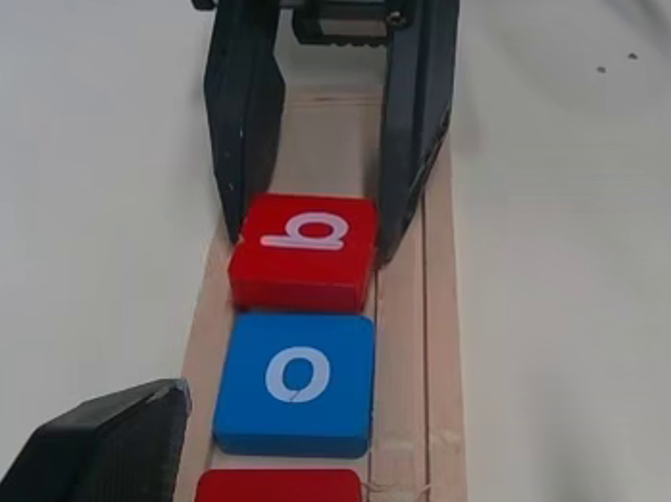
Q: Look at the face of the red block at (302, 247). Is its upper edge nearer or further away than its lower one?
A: further away
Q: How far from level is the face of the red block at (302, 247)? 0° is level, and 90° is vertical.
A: 3 degrees
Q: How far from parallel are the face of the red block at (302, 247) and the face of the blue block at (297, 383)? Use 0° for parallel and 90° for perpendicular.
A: 3 degrees
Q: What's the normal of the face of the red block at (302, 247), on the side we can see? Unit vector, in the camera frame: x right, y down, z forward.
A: (-0.06, -0.72, -0.69)
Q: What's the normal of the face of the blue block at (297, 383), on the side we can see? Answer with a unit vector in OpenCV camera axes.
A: (-0.08, -0.69, -0.72)
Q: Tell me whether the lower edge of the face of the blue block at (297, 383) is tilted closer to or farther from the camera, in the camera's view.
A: closer
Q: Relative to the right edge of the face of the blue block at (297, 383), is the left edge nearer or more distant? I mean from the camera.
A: more distant
